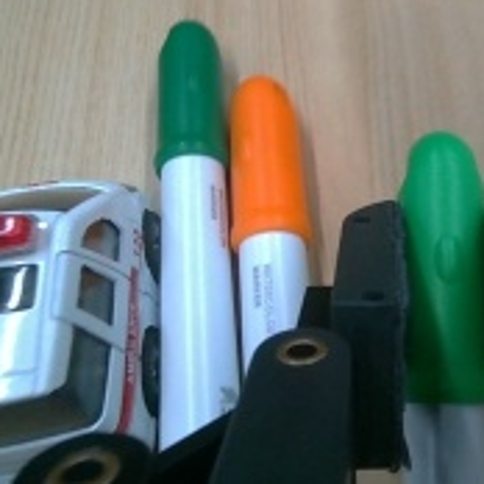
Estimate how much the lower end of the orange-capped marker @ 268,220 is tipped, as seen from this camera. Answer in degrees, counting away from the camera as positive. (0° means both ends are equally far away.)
-32

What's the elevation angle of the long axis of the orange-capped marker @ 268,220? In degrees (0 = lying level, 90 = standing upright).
0°

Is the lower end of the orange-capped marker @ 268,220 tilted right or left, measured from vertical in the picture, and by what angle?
right by 3°

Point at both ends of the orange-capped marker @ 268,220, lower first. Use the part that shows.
276,365 and 260,76

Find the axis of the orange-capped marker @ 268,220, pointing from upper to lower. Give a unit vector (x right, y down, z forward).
(0.03, 0.88, -0.48)

